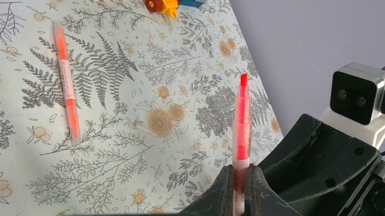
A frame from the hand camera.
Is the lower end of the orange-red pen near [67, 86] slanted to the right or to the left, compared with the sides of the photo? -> To the right
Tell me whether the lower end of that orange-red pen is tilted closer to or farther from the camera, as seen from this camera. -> Closer to the camera
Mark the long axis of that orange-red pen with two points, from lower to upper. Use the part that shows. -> [76, 144] and [57, 21]
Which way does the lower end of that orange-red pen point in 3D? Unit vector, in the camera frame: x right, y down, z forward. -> [0.19, 0.94, -0.28]
